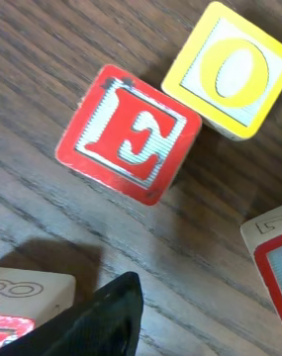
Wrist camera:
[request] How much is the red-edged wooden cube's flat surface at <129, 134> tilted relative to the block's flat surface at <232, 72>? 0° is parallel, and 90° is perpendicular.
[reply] 1°
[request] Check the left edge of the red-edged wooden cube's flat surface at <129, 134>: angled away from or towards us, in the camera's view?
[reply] Away from us
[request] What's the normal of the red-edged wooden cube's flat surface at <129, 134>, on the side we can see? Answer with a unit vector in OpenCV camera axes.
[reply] x=-0.17, y=0.09, z=-0.98
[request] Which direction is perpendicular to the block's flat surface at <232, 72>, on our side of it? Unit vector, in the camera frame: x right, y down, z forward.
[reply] x=-0.18, y=0.11, z=-0.98
